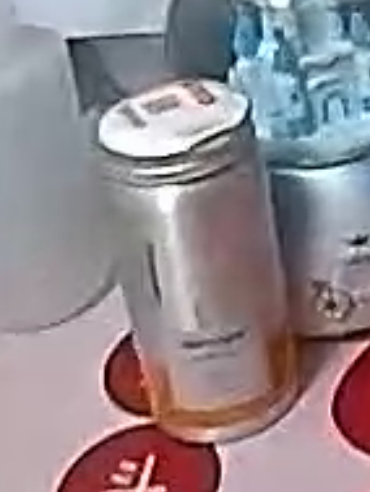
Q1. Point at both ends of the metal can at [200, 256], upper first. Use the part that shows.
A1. [175, 80] and [228, 433]

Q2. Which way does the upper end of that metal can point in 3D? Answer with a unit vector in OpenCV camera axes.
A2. (-0.15, -0.88, -0.44)

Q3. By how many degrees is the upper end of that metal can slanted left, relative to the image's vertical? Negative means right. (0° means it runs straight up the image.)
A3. 8

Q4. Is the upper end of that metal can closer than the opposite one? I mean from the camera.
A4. Yes.

